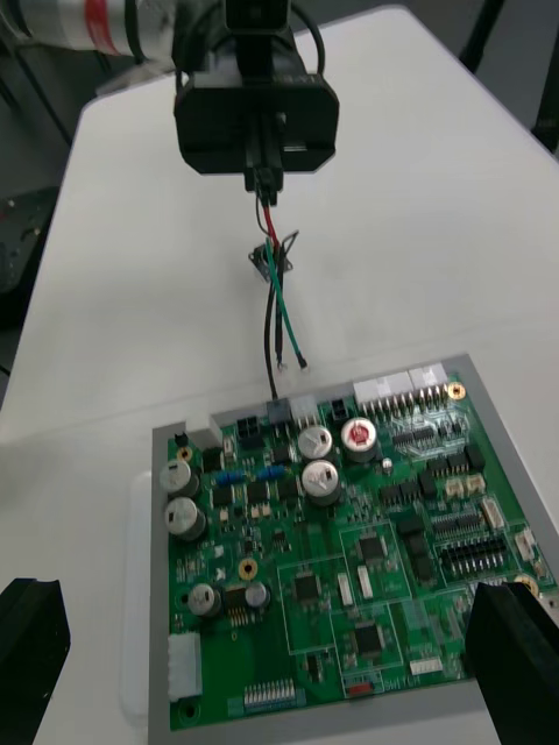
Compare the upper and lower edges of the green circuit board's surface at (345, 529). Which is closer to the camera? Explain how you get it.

Normal (right, down, forward): x=-0.22, y=-0.55, z=-0.81
Result: Lower

